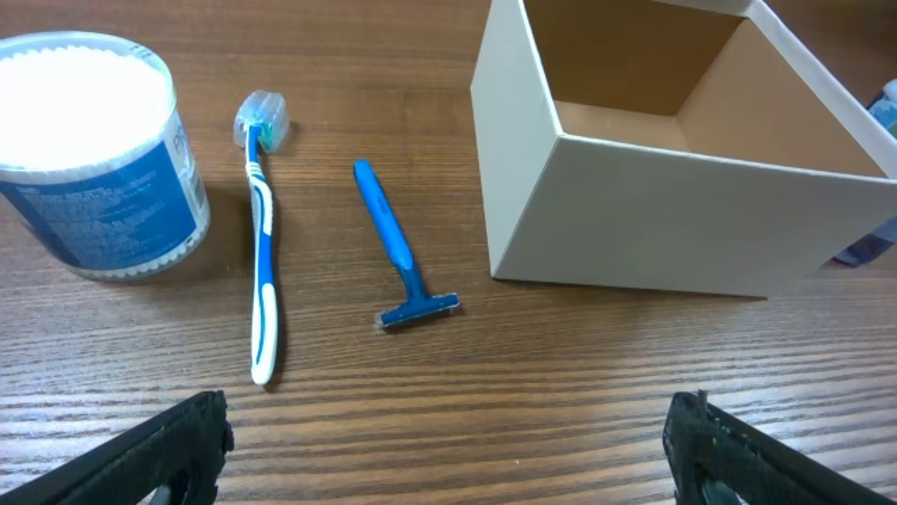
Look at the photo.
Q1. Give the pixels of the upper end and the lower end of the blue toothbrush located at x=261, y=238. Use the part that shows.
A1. x=255, y=90 and x=269, y=383

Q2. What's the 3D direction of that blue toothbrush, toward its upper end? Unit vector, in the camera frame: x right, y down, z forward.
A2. x=-0.25, y=-0.82, z=0.52

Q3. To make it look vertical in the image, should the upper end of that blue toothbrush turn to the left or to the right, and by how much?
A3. Turn it to the right by 3°

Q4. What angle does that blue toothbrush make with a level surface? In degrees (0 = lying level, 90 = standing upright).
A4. 2°

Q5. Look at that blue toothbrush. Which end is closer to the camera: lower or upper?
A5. The lower end

